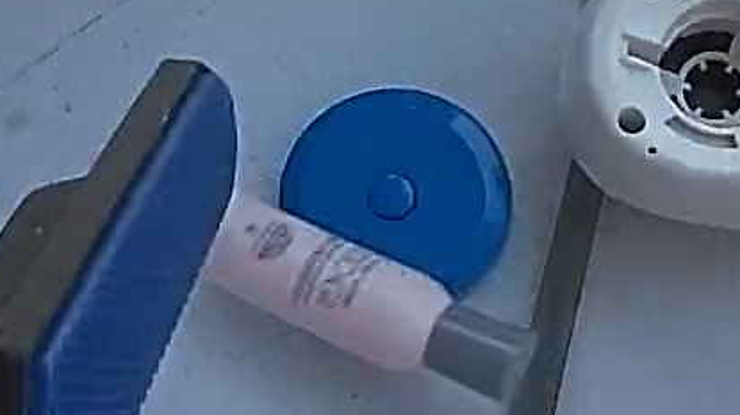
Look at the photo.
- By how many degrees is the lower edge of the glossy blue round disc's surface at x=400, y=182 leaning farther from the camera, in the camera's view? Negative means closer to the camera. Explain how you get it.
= Normal (right, down, forward): x=-0.19, y=-0.20, z=-0.96
Result: -13
